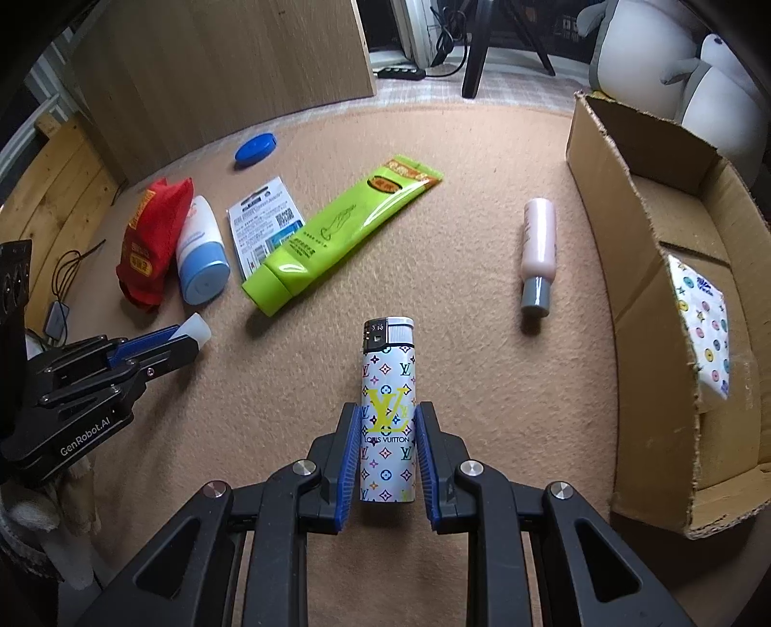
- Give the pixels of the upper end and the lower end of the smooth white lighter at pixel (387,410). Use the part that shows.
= (388,317) and (386,502)
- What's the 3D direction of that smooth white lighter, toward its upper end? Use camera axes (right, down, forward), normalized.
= [0.02, -0.89, 0.45]
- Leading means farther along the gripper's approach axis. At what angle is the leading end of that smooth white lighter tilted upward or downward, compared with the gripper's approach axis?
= 52 deg upward.
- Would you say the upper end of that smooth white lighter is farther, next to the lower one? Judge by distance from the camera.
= Yes.
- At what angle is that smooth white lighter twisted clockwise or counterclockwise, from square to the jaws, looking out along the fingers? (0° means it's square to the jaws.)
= 1 deg clockwise.
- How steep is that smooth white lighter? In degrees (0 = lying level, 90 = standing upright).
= 2 deg.
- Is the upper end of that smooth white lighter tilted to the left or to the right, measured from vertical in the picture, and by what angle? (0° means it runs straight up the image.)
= 1 deg to the right.
